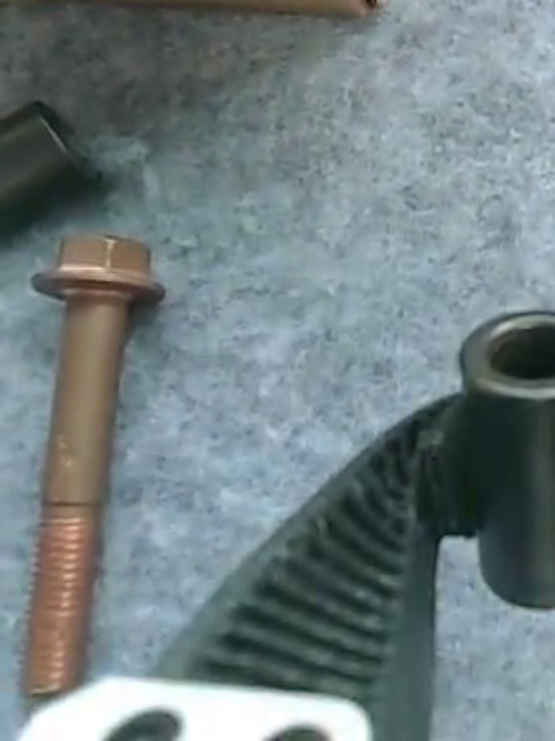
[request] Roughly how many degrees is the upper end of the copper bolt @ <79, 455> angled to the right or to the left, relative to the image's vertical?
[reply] 7 deg to the right
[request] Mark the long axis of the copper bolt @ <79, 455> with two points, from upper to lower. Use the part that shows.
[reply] <108, 236> and <50, 697>
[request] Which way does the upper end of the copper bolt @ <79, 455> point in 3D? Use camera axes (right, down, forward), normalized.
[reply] x=0.05, y=-0.99, z=0.15
